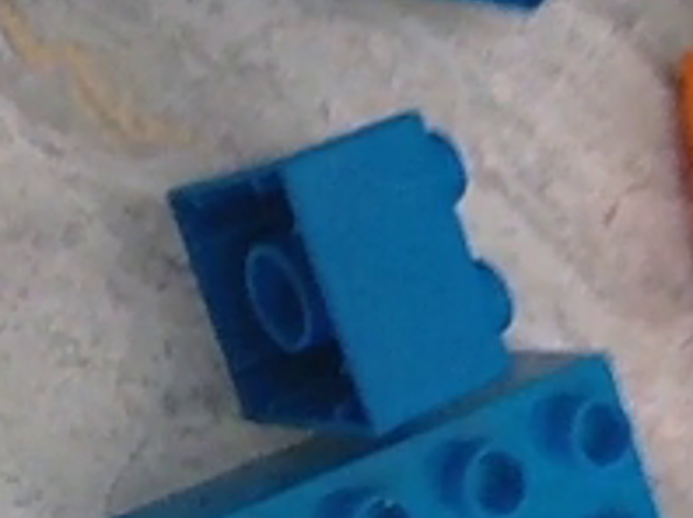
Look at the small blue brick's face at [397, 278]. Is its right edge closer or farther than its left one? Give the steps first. Normal (right, down, forward): x=0.49, y=-0.07, z=-0.87
Result: farther
